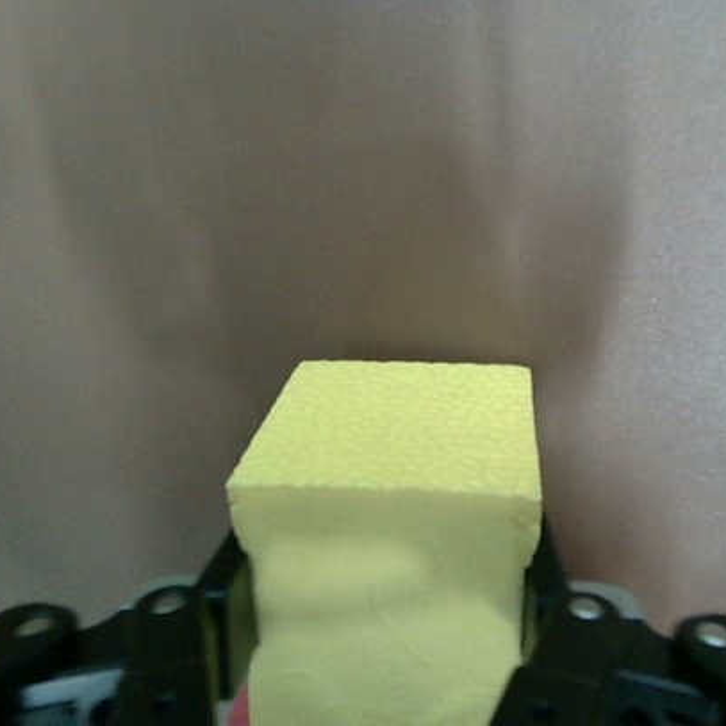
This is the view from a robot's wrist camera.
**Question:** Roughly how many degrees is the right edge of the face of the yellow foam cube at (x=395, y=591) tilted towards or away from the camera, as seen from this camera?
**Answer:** Towards by 7 degrees

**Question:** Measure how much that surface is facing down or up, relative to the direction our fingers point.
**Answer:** Down by 13 degrees

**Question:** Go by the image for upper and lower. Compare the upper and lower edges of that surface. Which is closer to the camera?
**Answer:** Upper

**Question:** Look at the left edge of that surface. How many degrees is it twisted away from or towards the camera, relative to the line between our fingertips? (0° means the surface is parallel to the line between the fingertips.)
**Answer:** Away by 3 degrees

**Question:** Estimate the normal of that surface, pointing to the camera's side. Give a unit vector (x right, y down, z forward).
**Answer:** x=-0.14, y=0.39, z=-0.91

